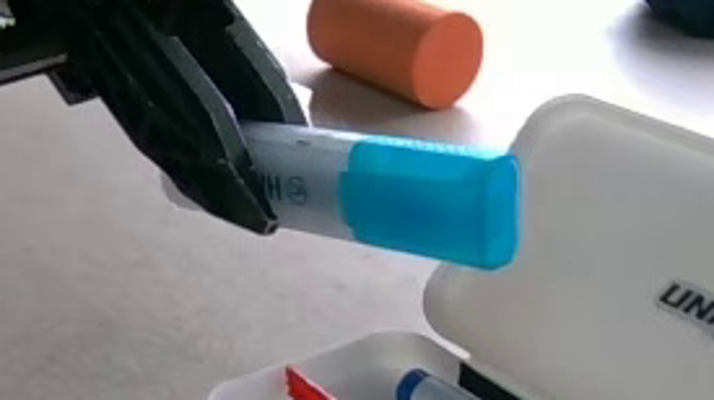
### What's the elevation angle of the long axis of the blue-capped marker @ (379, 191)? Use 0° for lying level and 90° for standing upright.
3 degrees.

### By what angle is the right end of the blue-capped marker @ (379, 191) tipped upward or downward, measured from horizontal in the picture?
Downward by 13 degrees.

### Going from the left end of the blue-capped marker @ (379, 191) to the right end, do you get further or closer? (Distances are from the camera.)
Closer.

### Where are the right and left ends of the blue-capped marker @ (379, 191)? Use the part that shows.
(523, 226) and (235, 158)

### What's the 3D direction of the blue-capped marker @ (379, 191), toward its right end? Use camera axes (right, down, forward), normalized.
(0.84, 0.21, -0.50)

